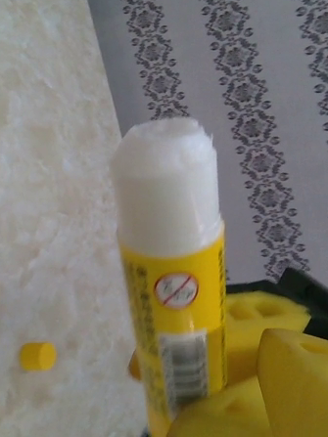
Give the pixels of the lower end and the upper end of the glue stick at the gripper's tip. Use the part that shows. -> <189, 436> and <160, 119>
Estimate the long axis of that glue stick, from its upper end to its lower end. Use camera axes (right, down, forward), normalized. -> x=0.08, y=0.88, z=0.48
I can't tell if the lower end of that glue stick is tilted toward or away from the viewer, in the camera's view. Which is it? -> away
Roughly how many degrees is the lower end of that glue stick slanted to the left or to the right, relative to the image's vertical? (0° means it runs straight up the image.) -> 5° right
